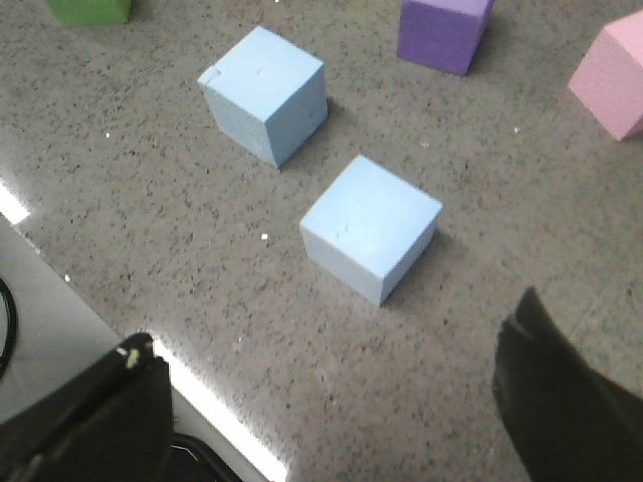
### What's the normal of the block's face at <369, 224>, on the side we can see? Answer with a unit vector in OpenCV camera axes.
[-0.06, -0.39, -0.92]

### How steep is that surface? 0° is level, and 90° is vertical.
1°.

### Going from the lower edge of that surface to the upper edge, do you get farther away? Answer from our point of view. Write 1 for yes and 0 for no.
1

